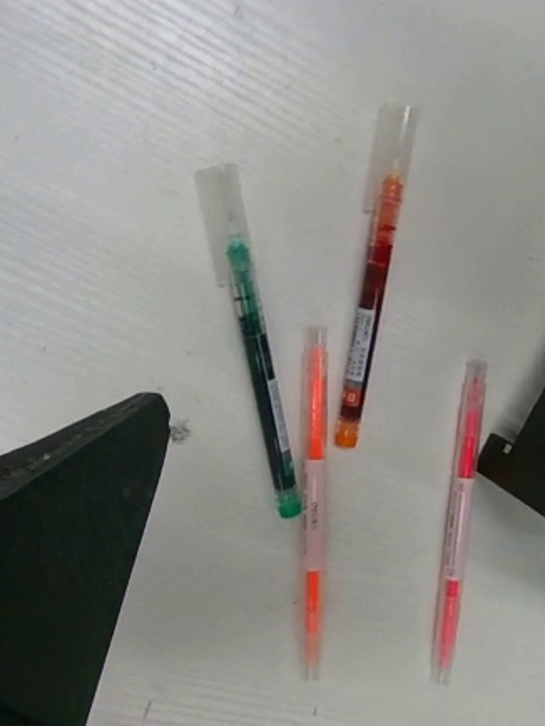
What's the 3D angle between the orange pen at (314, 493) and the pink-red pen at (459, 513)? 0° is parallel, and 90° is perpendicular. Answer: 4 deg
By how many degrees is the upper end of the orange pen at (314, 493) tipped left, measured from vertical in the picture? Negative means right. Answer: -1
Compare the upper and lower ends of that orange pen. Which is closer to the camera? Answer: upper
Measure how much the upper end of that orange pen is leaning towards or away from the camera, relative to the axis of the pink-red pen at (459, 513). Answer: towards by 1 deg
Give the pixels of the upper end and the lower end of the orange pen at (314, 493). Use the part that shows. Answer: (317, 327) and (311, 678)
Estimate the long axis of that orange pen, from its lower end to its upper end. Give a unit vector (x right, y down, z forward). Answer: (0.01, -0.99, -0.16)
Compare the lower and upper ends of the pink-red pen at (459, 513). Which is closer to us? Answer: upper
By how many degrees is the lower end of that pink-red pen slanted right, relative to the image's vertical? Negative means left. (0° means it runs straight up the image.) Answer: -7
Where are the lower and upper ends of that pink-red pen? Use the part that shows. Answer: (439, 683) and (477, 361)
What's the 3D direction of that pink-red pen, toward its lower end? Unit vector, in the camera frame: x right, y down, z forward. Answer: (-0.08, 0.98, 0.15)
